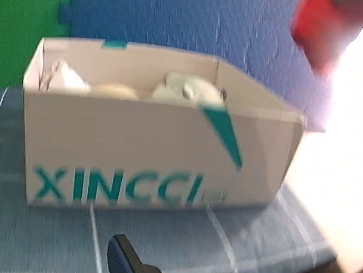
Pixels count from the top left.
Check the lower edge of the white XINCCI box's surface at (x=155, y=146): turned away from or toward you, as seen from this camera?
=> Away.
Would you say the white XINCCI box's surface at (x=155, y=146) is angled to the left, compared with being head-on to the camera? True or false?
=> False.
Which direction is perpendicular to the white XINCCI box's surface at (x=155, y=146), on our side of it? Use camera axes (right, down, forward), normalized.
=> x=0.33, y=0.52, z=-0.79
